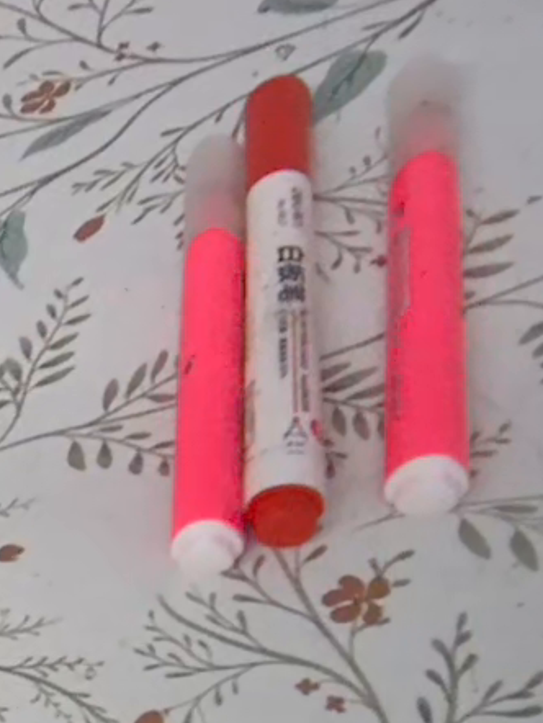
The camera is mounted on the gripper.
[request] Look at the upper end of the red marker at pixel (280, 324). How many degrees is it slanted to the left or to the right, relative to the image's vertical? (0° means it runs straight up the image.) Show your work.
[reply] Ends: upper (273, 79); lower (286, 548)
Result: left by 2 degrees
